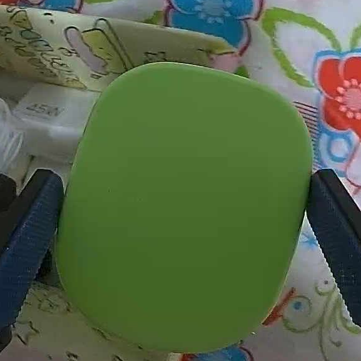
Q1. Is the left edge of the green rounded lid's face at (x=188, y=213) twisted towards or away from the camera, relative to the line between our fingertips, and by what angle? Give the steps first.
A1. Normal (right, down, forward): [-0.04, -0.01, -1.00]
Line between the fingertips: [1.00, 0.00, -0.01]
Result: 2° away.

